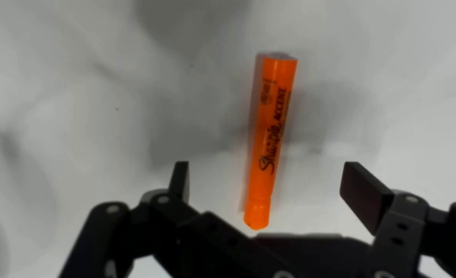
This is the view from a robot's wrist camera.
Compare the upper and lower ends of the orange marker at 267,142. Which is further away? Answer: The lower end
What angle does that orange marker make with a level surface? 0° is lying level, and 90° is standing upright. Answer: 4 degrees
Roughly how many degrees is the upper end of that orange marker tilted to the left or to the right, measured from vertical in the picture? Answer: 8 degrees to the right
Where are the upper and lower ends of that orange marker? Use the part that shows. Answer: 279,54 and 256,229
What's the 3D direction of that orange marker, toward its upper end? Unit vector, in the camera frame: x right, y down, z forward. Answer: (0.07, -0.93, -0.35)
